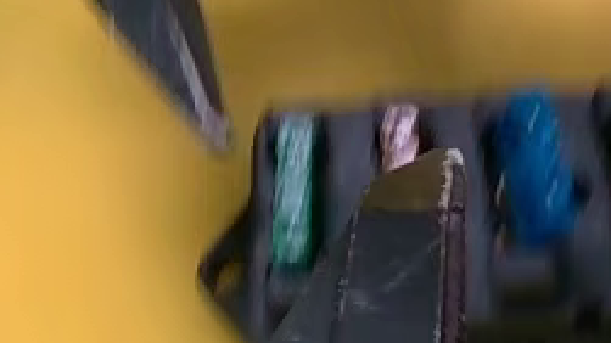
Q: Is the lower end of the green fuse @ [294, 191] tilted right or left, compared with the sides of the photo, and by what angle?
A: Left by 1 degree
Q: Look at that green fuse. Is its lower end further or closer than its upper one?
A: Closer
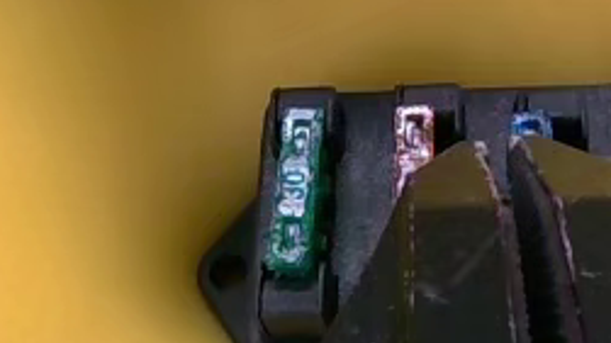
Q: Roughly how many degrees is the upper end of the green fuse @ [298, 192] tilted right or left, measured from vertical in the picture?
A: Right by 5 degrees
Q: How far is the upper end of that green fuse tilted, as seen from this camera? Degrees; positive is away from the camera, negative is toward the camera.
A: 32
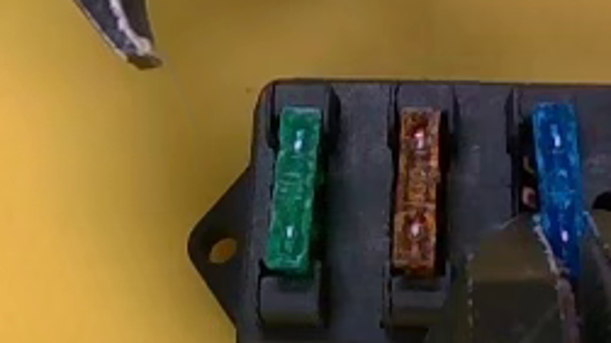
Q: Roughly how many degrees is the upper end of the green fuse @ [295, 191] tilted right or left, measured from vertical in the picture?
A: Right by 5 degrees
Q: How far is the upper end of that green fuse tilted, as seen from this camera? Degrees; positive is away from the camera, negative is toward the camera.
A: 22
